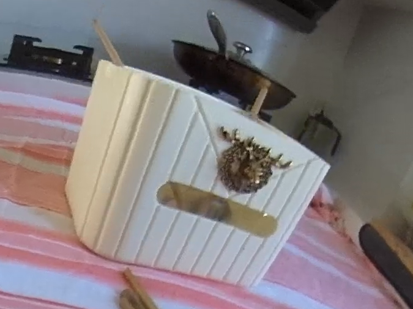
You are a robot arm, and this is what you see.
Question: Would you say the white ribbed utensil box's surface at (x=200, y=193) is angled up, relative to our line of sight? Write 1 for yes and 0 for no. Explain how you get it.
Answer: Normal (right, down, forward): (0.37, 0.35, -0.86)
Result: 0

